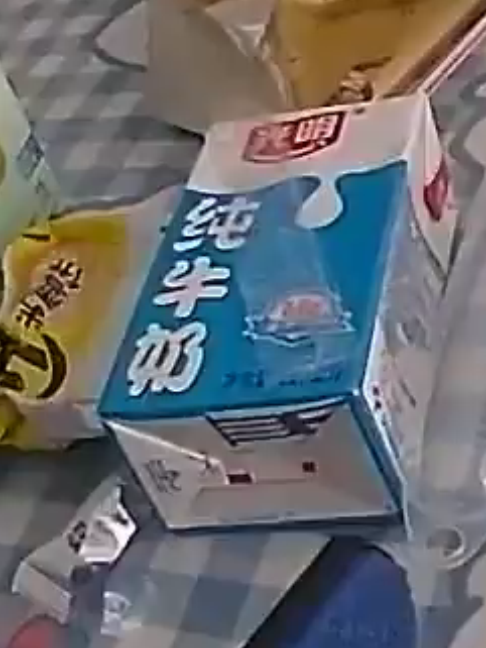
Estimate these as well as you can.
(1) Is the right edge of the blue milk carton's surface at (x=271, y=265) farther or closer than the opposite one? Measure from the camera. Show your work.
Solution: Normal (right, down, forward): x=-0.33, y=-0.73, z=-0.60
Result: Closer
